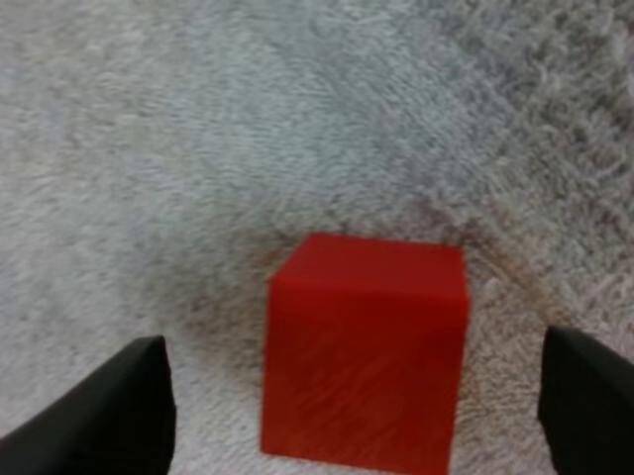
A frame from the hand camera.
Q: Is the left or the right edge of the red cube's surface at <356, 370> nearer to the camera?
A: right
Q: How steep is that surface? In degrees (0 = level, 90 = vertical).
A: 2 degrees
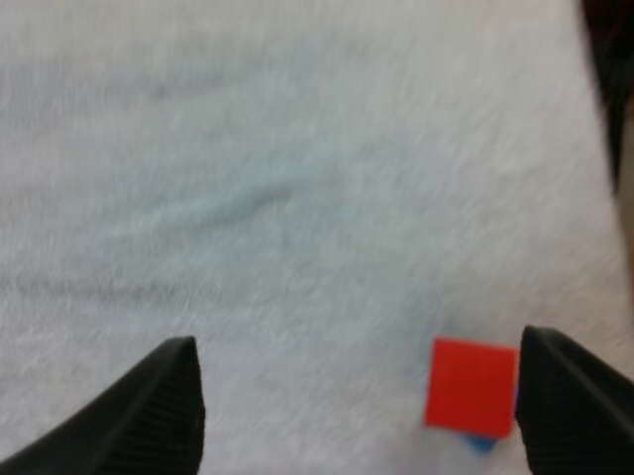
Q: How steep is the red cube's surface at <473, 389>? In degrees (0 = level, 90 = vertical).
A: 3 degrees
